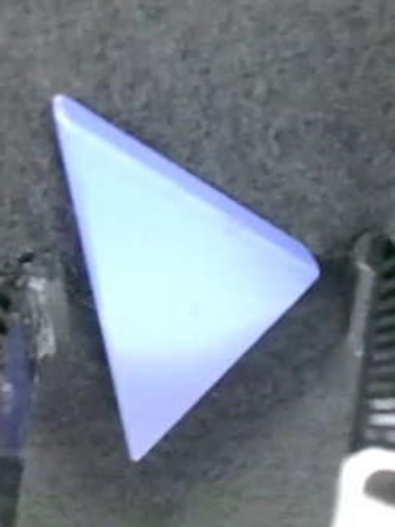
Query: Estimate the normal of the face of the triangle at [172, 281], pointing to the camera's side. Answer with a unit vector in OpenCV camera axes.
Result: [0.16, 0.51, -0.85]
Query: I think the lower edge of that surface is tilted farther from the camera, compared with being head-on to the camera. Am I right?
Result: yep
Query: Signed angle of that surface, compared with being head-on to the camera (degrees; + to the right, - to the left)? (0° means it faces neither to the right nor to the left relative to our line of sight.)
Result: 9
